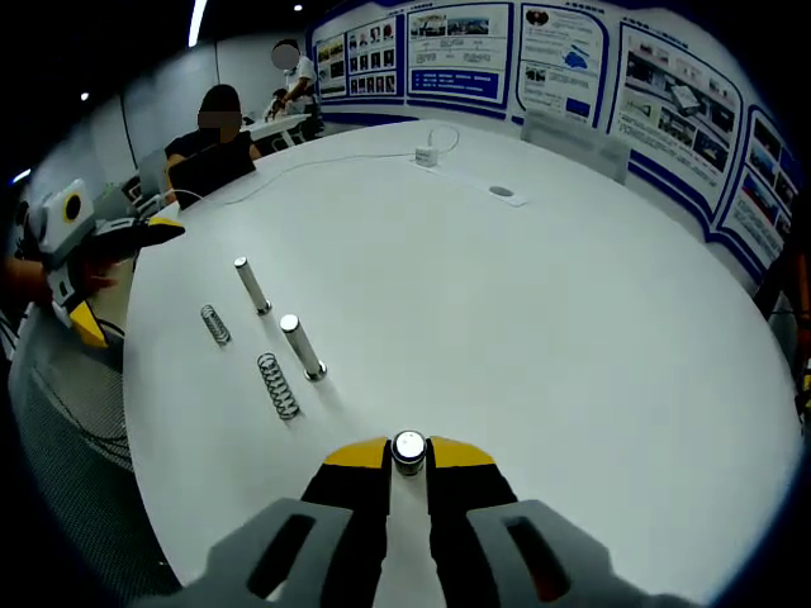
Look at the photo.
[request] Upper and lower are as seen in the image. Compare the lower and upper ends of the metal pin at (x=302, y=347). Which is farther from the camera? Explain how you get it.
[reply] Ends: lower (x=320, y=379); upper (x=285, y=315)
Axis, upper to lower (right, down, forward): x=0.01, y=0.68, z=0.73
Result: the lower end
